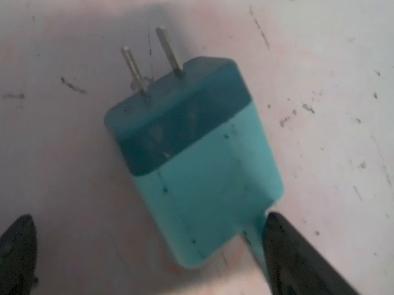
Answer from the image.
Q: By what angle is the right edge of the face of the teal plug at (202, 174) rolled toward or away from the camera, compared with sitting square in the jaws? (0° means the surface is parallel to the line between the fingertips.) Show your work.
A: Normal (right, down, forward): x=0.38, y=0.25, z=-0.89
Line between the fingertips: x=0.99, y=-0.03, z=0.17
Result: Away by 12°.
